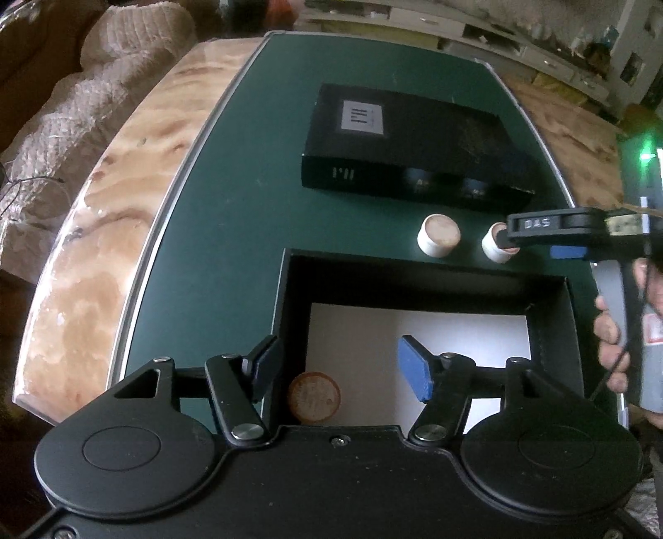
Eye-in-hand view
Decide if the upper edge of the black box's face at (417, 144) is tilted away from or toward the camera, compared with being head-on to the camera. away
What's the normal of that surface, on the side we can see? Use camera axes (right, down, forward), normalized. (0.06, -0.46, -0.89)
